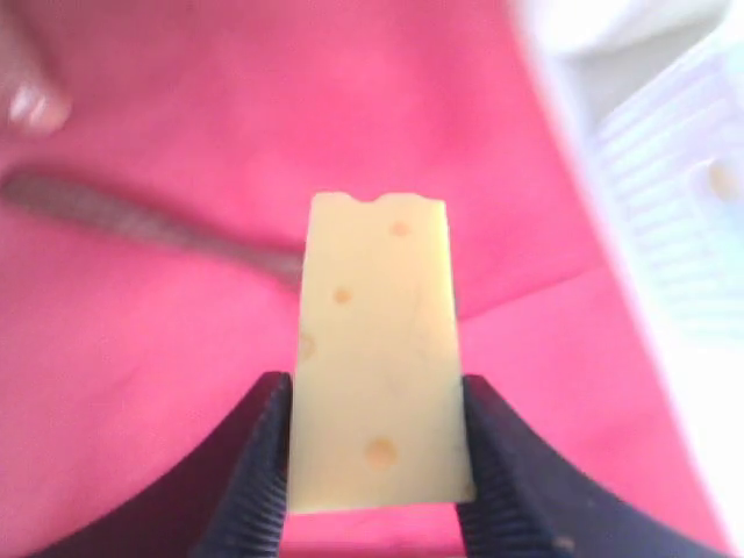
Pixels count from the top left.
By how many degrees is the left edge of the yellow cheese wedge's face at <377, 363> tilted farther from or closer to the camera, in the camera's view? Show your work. Normal (right, down, forward): (-0.04, -0.51, -0.86)
Result: 2 degrees farther.
